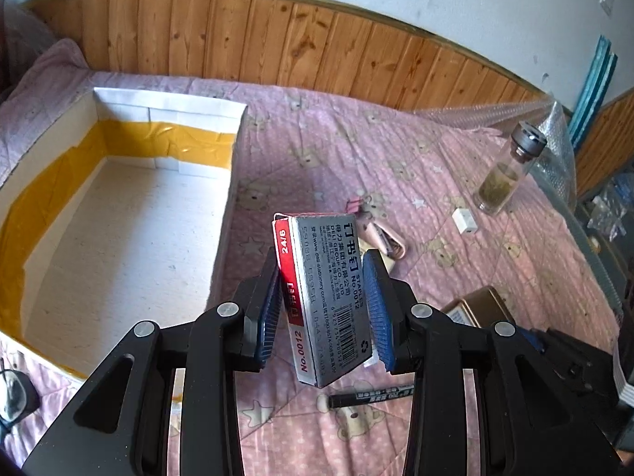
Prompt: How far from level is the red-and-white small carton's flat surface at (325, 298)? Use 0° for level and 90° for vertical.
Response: 38 degrees

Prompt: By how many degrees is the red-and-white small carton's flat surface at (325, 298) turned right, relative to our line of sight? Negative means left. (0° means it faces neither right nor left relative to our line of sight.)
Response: 42

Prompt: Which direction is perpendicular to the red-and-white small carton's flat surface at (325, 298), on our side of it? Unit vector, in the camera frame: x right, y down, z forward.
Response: [0.64, -0.09, -0.76]

